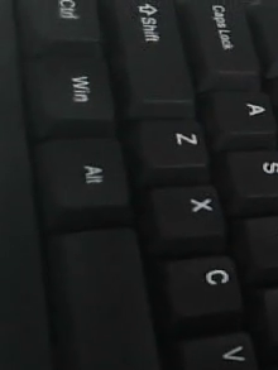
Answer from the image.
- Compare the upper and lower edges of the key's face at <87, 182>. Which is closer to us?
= The lower edge.
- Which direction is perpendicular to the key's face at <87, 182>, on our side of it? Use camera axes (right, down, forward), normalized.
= x=-0.01, y=-0.56, z=-0.83
